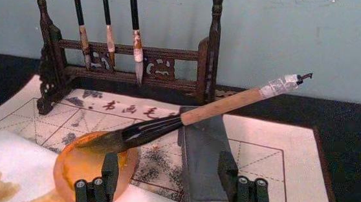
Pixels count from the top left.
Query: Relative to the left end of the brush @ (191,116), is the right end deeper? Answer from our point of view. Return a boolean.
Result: False
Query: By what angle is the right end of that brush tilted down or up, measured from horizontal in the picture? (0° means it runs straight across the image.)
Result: 19 degrees up.
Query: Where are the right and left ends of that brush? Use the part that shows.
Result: (312,75) and (79,153)
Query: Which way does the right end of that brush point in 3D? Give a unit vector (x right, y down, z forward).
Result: (0.88, -0.33, -0.33)
